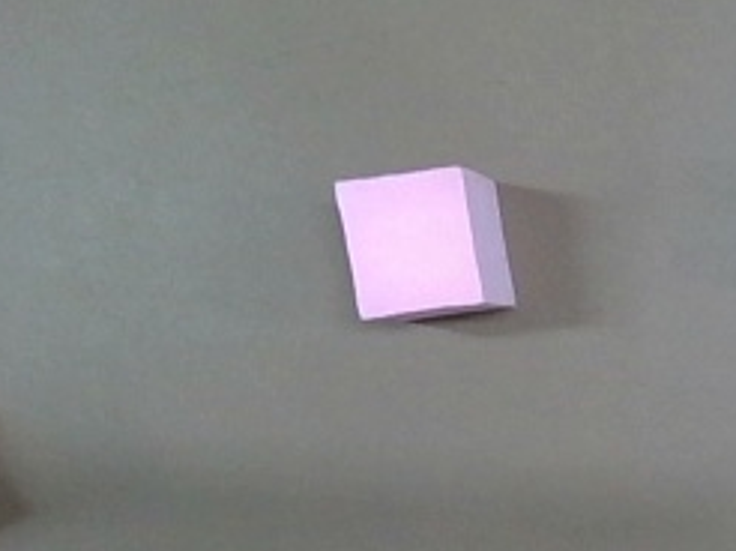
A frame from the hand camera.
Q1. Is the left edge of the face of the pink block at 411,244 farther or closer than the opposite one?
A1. farther

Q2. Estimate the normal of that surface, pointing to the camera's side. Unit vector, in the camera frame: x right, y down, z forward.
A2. (-0.39, -0.01, -0.92)

